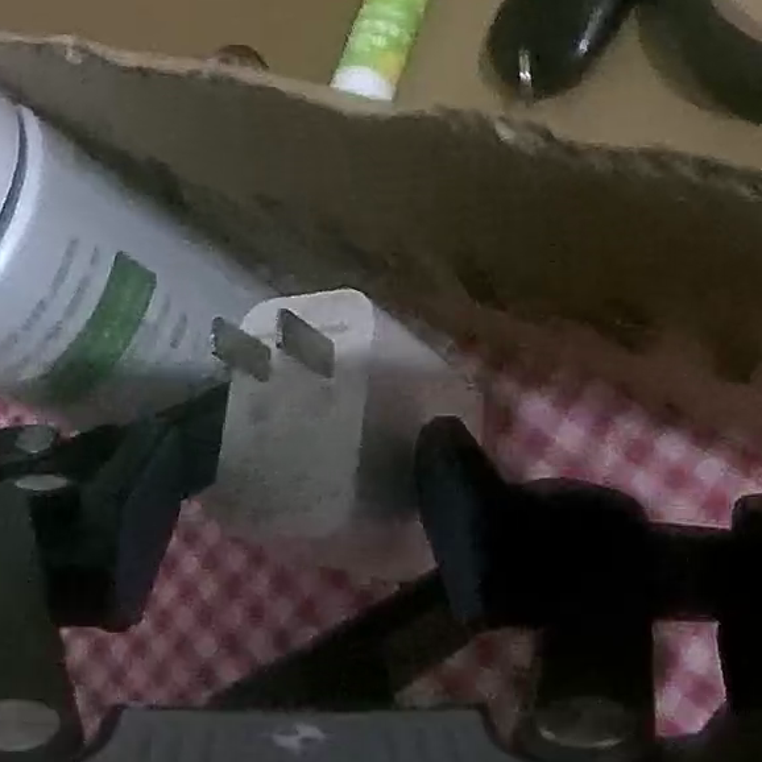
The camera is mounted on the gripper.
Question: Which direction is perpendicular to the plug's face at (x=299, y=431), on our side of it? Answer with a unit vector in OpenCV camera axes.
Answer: (-0.43, -0.32, -0.85)

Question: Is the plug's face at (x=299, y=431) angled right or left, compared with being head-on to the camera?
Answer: Left

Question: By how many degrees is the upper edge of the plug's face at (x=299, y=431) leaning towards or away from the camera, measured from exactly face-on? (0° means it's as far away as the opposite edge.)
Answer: Away by 19°

